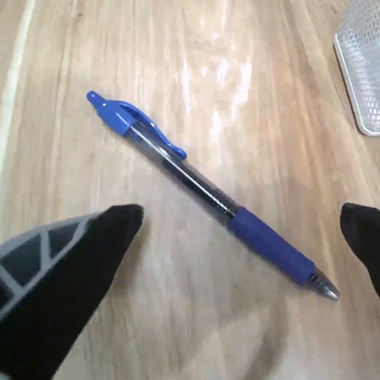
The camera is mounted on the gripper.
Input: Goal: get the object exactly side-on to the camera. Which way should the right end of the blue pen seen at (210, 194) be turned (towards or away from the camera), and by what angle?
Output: Turn it 10 degrees away from the camera.
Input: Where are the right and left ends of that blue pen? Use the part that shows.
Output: (337, 300) and (91, 89)
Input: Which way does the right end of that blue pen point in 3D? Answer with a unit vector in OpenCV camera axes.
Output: [0.74, 0.65, -0.19]
